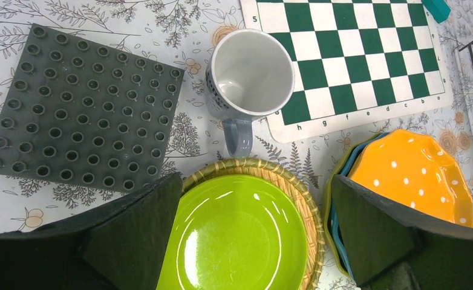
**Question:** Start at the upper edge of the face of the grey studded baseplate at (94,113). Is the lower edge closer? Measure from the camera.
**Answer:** Yes

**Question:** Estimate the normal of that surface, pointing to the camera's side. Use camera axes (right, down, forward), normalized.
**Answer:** x=0.29, y=-0.12, z=-0.95

